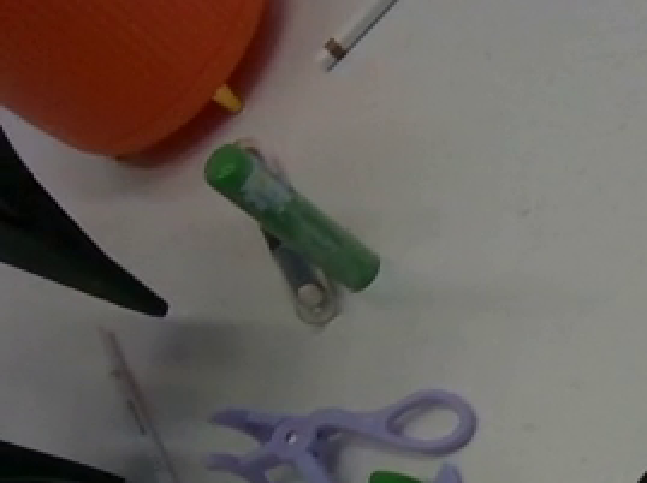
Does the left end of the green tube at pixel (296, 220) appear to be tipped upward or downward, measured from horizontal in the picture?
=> up
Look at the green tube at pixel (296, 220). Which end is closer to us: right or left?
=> left
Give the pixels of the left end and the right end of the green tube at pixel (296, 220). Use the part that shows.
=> (212, 154) and (373, 281)
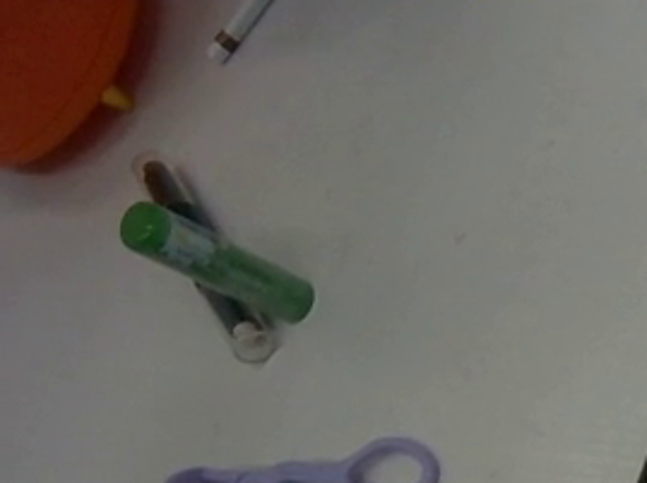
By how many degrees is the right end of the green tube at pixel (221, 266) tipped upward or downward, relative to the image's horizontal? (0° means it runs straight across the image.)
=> 26° down
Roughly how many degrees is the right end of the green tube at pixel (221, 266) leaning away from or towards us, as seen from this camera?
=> 34° away
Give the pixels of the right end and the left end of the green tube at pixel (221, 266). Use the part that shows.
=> (310, 308) and (123, 218)
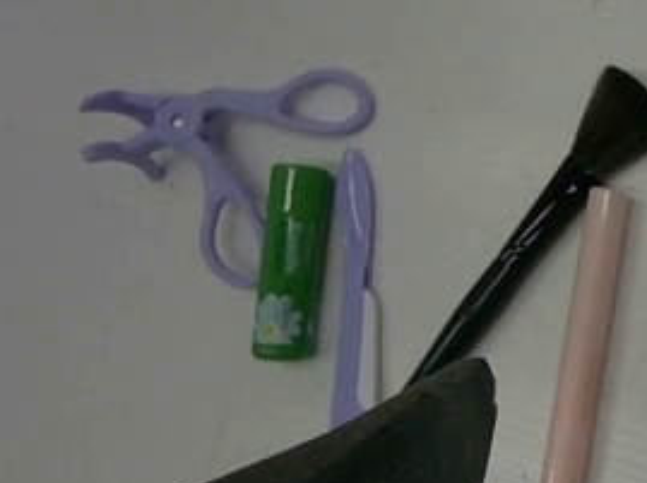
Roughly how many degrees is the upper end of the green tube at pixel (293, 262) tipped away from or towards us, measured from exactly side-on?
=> 3° away
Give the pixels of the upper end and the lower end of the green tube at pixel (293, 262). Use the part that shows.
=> (302, 165) and (284, 359)
